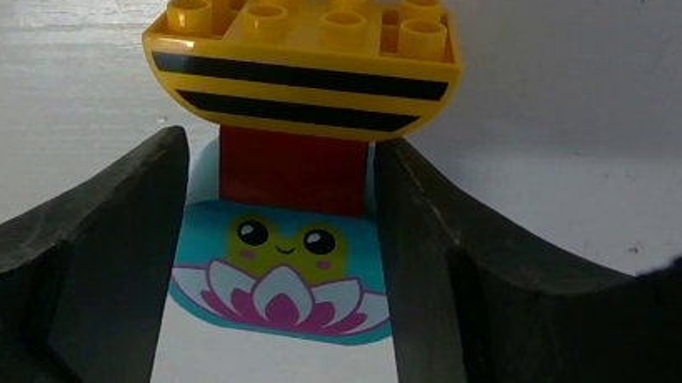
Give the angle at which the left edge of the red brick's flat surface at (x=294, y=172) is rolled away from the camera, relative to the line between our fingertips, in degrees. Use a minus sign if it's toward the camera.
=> 8
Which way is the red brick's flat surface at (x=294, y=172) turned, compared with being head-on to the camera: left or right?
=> left
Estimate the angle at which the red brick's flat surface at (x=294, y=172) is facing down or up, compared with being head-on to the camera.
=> 29 degrees down
